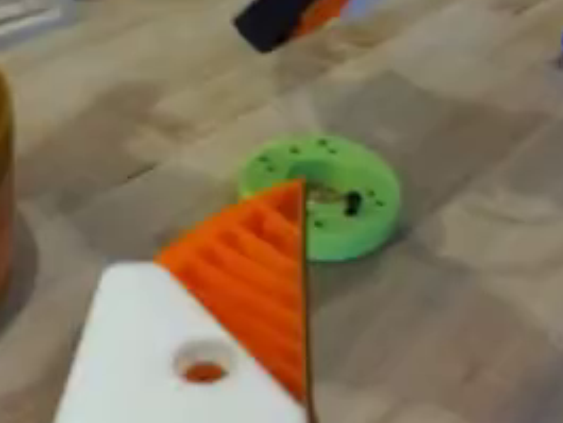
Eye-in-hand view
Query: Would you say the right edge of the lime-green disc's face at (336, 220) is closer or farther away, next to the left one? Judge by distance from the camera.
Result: Farther away.
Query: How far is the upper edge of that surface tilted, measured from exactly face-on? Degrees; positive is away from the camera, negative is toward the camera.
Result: 46
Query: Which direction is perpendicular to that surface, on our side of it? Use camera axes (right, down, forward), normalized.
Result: (0.08, -0.72, -0.69)
